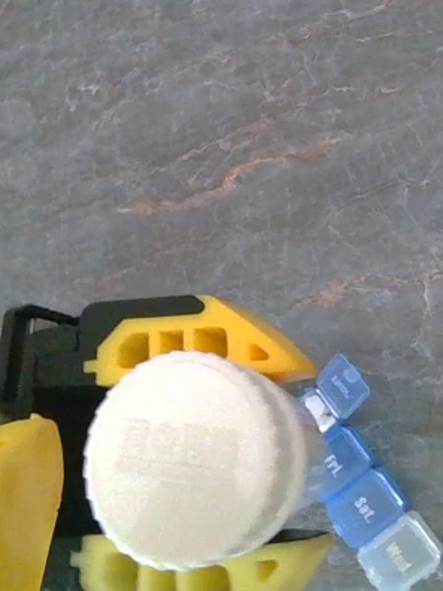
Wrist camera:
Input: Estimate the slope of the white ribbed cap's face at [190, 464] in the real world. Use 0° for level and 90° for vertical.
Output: 16 deg
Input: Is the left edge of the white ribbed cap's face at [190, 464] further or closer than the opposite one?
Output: further
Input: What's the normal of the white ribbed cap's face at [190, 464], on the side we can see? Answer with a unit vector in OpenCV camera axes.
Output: (-0.22, -0.22, -0.95)
